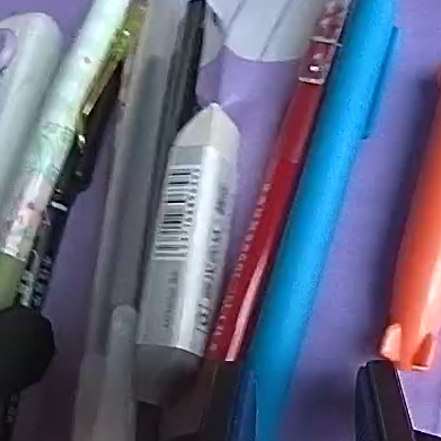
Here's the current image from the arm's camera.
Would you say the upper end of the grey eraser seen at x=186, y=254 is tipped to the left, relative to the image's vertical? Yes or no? no
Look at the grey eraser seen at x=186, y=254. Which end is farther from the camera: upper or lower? upper
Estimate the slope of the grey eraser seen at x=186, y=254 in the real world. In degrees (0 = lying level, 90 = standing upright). 0°
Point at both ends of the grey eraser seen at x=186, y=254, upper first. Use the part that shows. x=216, y=103 and x=160, y=406
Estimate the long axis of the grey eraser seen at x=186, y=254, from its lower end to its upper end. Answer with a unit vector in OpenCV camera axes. [0.17, -0.94, 0.30]
